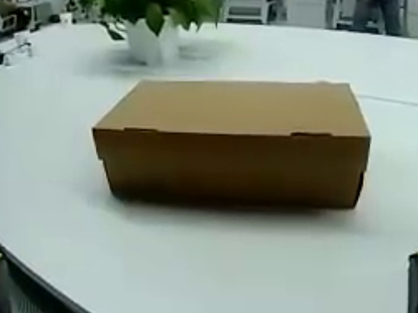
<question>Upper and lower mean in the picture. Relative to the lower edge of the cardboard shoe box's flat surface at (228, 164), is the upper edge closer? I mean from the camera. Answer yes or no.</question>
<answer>Yes</answer>
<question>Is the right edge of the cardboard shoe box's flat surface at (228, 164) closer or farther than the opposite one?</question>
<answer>Closer</answer>
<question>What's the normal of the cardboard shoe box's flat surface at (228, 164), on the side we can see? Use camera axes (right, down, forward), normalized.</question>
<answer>(-0.21, 0.54, -0.82)</answer>
